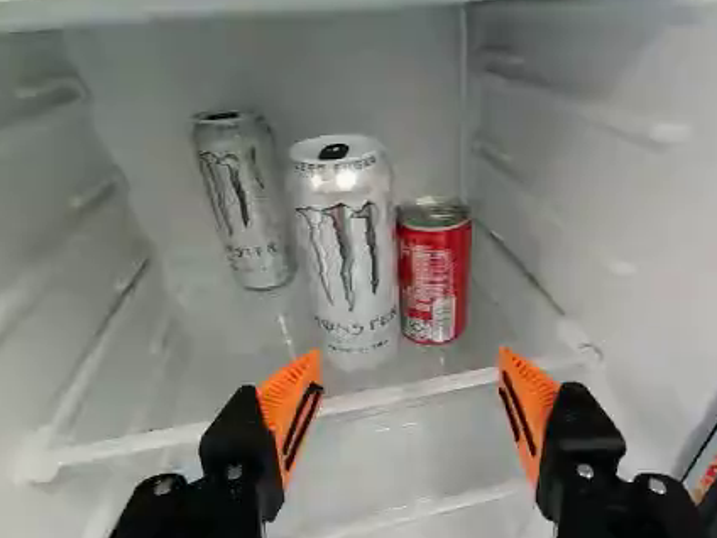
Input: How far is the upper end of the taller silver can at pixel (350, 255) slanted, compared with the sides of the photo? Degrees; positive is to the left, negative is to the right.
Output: 7
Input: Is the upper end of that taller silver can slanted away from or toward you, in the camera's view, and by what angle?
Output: Toward by 28 deg.
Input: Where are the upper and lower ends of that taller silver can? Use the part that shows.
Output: (335, 135) and (364, 368)
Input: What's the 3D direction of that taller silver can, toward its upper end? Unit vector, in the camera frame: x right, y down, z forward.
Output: [-0.10, -0.88, -0.46]
